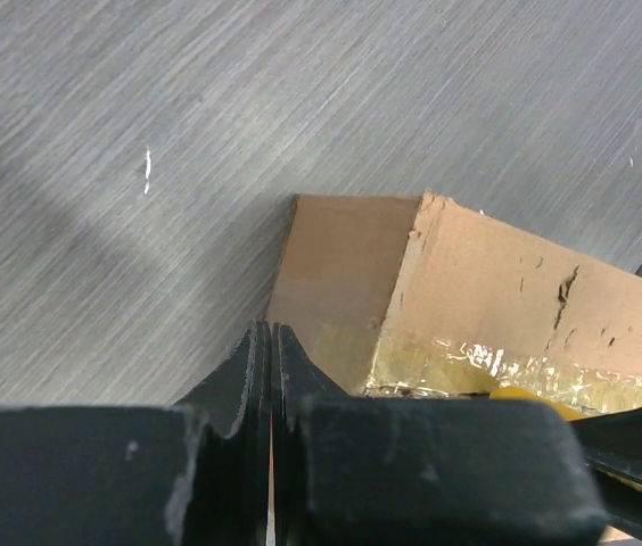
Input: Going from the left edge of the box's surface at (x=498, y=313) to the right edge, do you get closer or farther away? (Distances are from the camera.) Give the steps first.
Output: Normal (right, down, forward): (0.50, 0.17, -0.85)
Result: farther away
